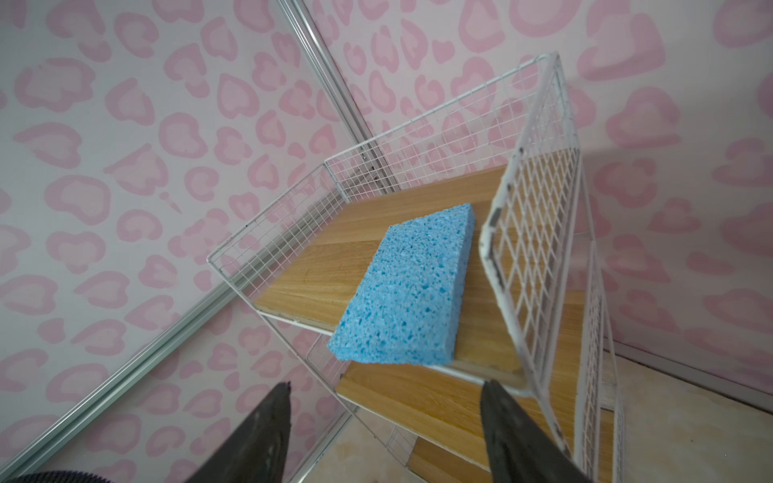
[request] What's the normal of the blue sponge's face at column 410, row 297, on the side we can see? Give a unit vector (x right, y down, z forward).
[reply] x=-0.49, y=-0.74, z=-0.46
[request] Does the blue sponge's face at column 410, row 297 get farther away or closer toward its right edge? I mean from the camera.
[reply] Closer.
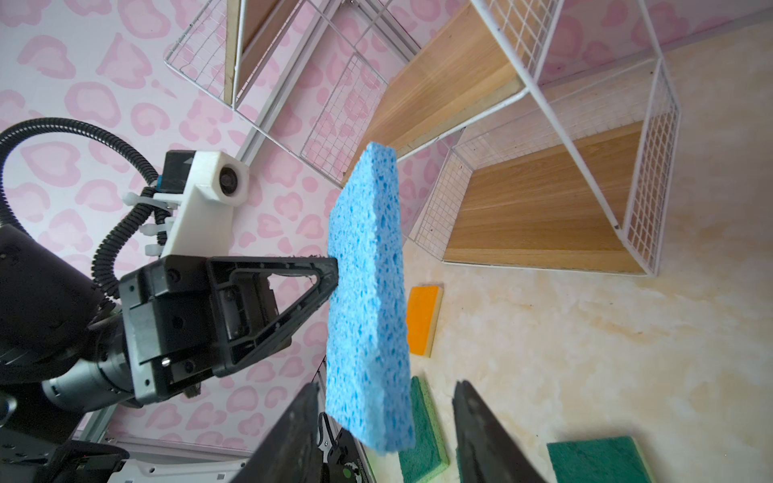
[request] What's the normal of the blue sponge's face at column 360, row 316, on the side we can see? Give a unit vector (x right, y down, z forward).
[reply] x=-0.90, y=-0.11, z=-0.42
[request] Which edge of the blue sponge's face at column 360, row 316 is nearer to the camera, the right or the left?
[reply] Right.
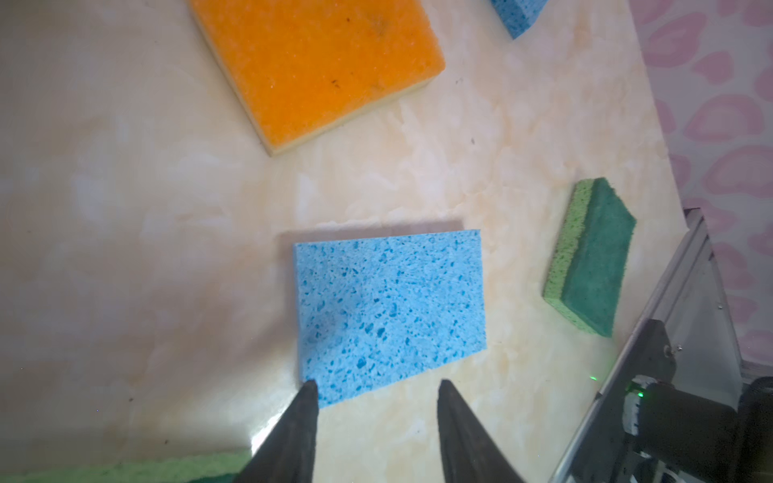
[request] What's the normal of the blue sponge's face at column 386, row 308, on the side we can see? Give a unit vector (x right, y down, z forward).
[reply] x=0.47, y=-0.03, z=-0.88
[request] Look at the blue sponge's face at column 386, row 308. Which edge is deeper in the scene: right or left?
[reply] Right.
